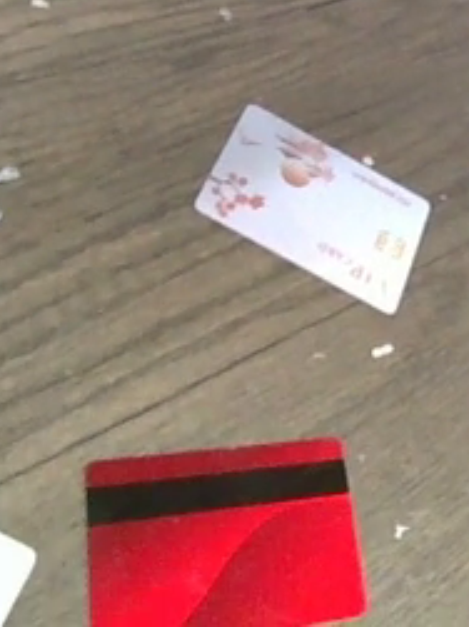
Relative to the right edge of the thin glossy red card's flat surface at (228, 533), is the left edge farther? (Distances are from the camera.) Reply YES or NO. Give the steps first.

Normal (right, down, forward): x=0.30, y=-0.32, z=-0.90
Result: NO

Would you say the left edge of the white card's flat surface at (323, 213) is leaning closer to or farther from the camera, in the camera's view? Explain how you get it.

Normal (right, down, forward): x=0.29, y=-0.33, z=-0.90
Result: Closer.

